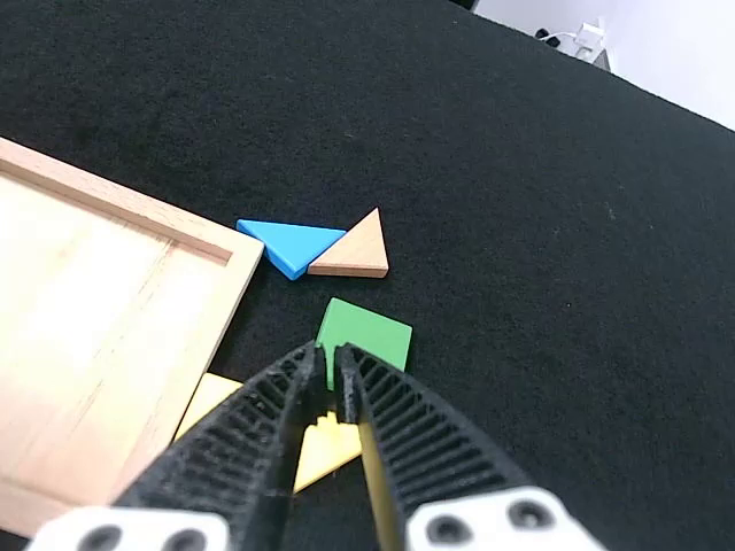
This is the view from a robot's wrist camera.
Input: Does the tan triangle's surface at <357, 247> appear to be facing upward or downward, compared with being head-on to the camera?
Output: upward
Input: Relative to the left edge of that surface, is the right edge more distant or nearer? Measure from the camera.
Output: more distant
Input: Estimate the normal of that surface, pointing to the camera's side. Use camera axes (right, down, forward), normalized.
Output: [0.28, -0.48, -0.83]
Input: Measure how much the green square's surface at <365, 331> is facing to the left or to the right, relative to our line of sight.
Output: to the right by 19°
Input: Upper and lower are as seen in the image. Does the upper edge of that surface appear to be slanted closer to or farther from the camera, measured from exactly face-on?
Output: farther from the camera
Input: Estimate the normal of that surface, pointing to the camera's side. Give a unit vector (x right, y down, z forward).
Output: [0.30, -0.48, -0.82]
